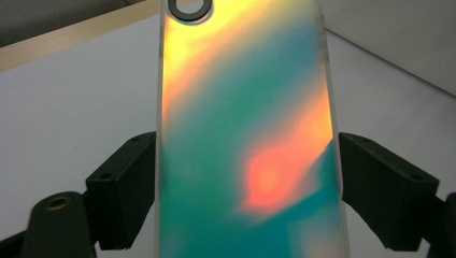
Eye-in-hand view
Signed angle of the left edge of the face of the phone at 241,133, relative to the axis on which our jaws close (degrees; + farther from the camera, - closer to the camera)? -3
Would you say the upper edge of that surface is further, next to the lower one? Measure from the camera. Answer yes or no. Yes.
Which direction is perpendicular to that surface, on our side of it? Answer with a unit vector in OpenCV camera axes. [0.04, -0.18, -0.98]
